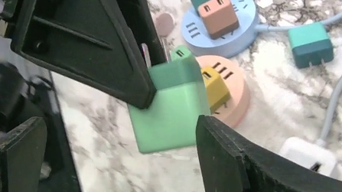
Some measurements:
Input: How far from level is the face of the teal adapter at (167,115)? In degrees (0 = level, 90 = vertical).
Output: 35°
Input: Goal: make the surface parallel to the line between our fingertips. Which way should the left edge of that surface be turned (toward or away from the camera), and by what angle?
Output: turn it 24° toward the camera
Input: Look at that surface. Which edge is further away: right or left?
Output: the left edge
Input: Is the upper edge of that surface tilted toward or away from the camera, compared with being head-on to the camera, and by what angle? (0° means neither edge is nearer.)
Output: 6° toward the camera
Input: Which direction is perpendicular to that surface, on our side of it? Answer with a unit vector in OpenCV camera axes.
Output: [-0.29, 0.05, -0.95]
